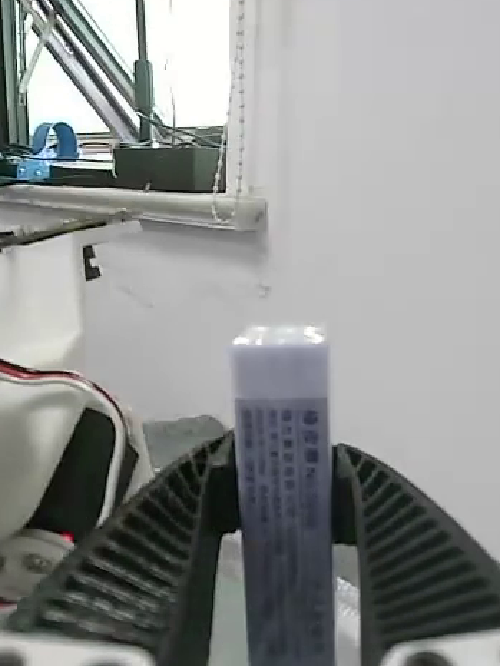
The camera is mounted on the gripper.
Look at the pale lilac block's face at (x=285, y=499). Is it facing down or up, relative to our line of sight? Down
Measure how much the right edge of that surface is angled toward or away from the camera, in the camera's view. 6° toward
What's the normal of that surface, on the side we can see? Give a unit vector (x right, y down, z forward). x=-0.15, y=0.26, z=-0.96
